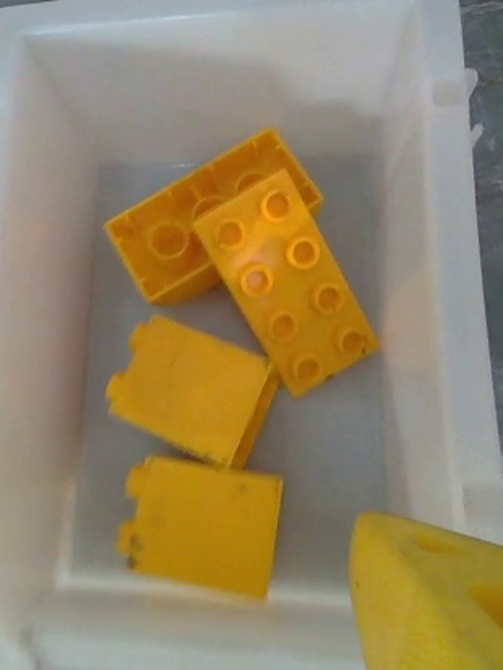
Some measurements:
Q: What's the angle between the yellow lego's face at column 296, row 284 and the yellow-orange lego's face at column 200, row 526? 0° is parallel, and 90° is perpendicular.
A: 22°
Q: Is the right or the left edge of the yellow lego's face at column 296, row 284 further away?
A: right
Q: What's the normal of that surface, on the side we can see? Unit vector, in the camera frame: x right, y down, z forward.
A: [0.24, 0.11, -0.97]
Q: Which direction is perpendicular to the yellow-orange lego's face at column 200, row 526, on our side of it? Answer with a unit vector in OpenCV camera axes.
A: [-0.06, -0.14, -0.99]
